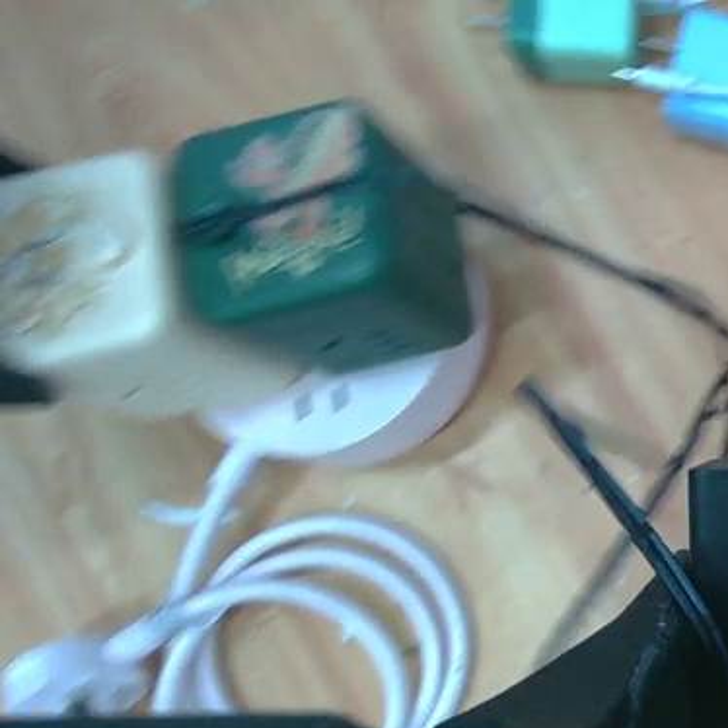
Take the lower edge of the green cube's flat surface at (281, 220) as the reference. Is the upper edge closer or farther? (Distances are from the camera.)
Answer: Farther.
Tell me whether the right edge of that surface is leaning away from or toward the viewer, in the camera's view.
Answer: Toward.
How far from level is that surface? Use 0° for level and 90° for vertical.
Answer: 7°.
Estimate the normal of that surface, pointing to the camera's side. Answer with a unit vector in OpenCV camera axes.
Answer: (-0.52, -0.20, -0.83)
